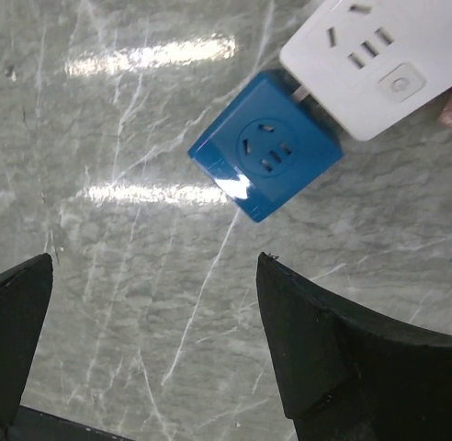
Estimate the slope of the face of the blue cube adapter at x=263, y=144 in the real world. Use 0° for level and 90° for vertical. 1 degree
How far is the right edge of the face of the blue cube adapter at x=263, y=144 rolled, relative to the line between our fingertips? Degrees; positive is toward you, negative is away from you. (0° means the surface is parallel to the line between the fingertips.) 21
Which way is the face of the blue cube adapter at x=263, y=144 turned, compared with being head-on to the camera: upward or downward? down
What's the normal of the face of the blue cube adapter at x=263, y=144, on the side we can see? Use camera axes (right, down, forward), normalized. (-0.22, 0.40, -0.89)
